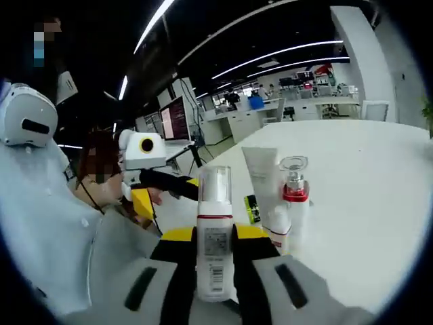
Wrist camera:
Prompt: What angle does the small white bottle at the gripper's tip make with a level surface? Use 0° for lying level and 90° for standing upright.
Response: 45 degrees

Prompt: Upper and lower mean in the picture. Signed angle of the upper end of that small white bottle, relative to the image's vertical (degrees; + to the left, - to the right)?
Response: 1

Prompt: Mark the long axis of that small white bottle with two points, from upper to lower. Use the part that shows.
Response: (214, 167) and (217, 301)

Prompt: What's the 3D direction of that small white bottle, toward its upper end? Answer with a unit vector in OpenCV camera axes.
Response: x=-0.02, y=-0.93, z=0.37

